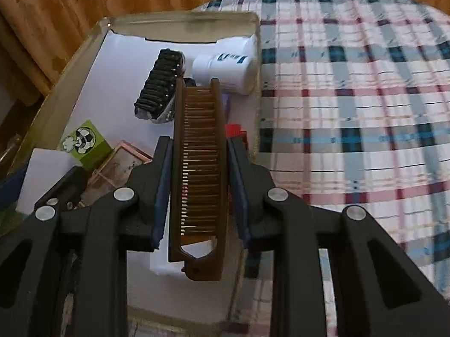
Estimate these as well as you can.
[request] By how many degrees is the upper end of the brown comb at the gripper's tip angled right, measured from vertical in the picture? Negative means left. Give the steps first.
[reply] Ends: upper (198, 77); lower (196, 280)
Result: 0
